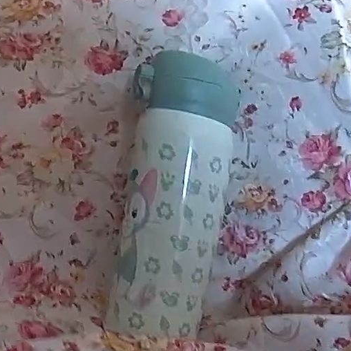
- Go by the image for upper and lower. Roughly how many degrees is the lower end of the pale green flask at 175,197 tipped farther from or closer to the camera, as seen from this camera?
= 3° closer.
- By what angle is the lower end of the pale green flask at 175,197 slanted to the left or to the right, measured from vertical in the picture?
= 10° left.
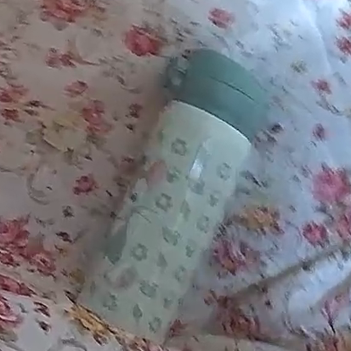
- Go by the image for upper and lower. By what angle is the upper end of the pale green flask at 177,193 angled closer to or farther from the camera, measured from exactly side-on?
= 5° farther.
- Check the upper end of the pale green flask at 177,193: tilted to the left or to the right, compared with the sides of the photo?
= Right.
